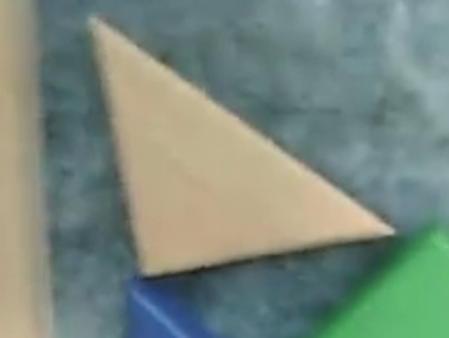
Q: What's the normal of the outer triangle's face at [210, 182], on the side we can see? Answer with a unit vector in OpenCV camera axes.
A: (-0.12, 0.07, -0.99)
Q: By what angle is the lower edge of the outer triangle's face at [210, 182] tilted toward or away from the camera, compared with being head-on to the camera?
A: away by 5 deg
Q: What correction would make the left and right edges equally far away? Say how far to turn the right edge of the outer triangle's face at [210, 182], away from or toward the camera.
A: turn it away from the camera by 8 deg
